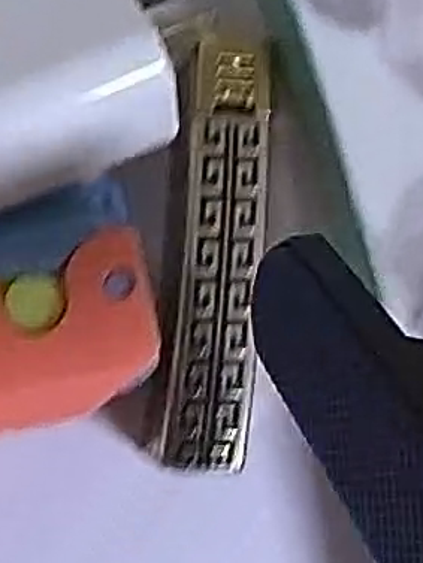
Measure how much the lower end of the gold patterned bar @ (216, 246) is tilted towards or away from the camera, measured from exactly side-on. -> Towards by 5 deg
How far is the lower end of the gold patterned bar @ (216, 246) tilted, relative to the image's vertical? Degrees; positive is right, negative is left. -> -3
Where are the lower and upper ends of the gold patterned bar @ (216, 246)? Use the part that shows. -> (196, 473) and (220, 18)
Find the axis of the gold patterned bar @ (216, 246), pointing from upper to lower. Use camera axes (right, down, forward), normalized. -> (-0.04, 1.00, -0.04)
